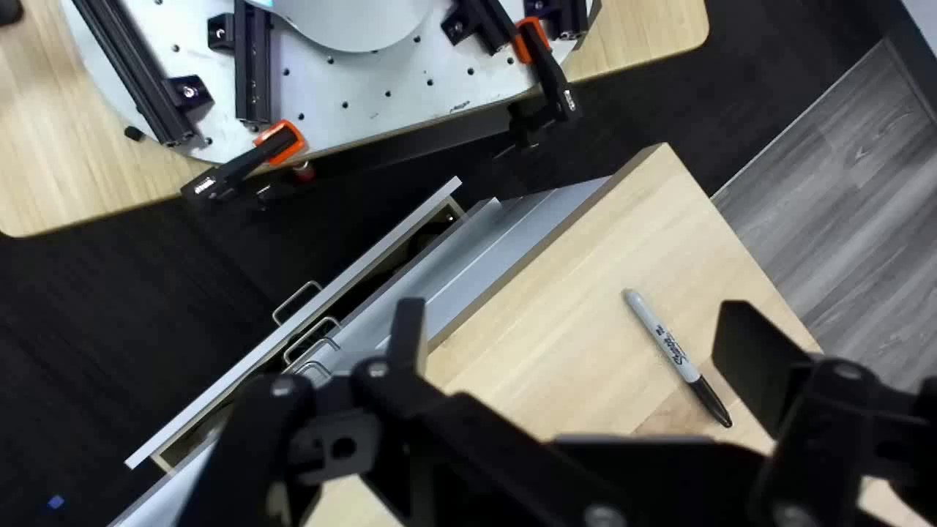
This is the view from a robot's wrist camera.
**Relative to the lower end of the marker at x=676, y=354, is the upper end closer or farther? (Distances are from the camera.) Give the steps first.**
Ends: upper x=626, y=289; lower x=730, y=426
Axis, lower to upper (right, down, forward): x=-0.62, y=-0.78, z=-0.13
Result: Closer

